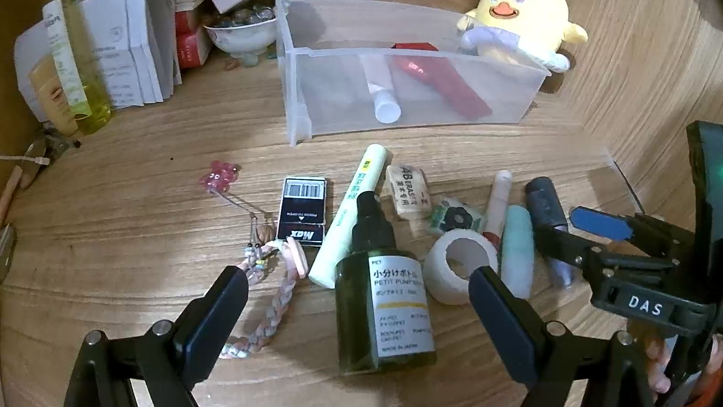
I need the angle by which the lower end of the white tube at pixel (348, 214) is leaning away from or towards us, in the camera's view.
towards by 36°
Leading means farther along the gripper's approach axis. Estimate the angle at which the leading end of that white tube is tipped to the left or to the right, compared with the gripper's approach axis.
right by 23°
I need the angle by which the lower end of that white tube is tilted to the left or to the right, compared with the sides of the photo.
left by 24°
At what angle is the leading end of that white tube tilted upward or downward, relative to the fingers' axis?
up by 34°
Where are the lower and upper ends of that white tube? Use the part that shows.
(316, 283) and (379, 144)
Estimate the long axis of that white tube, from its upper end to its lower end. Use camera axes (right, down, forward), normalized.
(-0.32, 0.74, -0.59)
